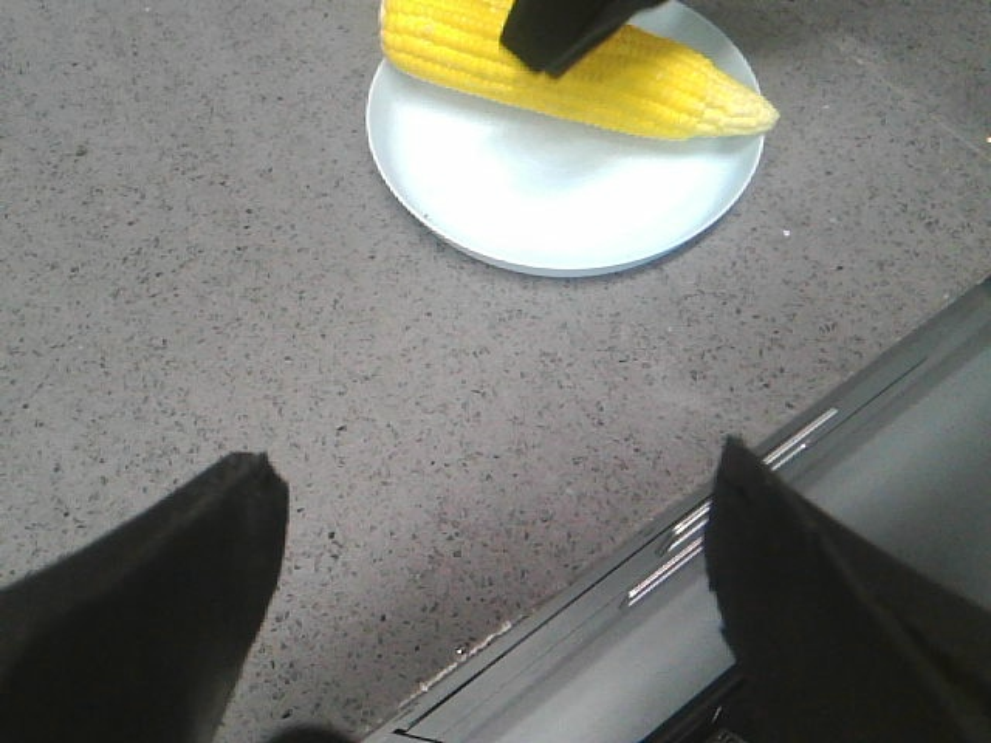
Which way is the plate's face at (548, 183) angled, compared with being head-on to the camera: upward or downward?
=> up
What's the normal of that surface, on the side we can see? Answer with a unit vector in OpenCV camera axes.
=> [-0.01, -0.45, -0.89]
